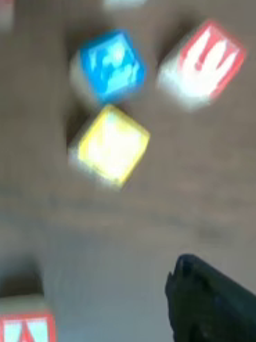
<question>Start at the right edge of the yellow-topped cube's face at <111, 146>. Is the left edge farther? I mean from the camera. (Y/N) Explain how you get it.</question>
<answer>Normal (right, down, forward): [0.30, -0.01, -0.95]
Result: N</answer>
